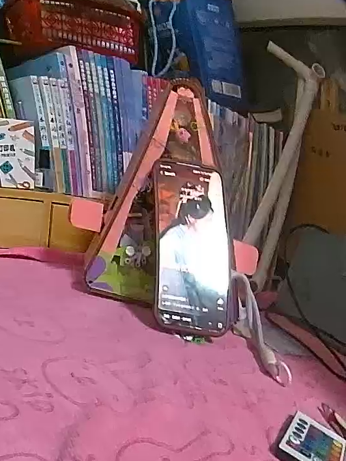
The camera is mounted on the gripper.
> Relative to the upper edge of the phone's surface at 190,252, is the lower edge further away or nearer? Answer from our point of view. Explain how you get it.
Normal (right, down, forward): [0.25, -0.31, -0.92]
Result: Nearer.
